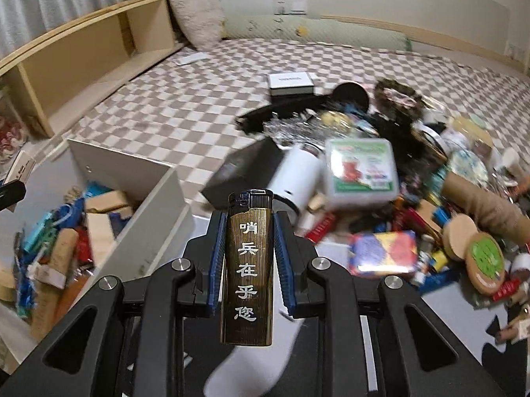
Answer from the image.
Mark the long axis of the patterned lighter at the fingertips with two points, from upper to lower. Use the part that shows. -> [251, 189] and [245, 345]
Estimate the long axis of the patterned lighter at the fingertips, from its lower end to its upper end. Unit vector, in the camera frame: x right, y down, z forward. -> x=0.01, y=-0.93, z=0.37
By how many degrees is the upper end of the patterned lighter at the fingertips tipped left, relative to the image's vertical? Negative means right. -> -2
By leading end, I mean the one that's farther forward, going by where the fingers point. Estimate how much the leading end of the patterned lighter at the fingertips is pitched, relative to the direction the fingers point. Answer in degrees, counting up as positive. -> 44
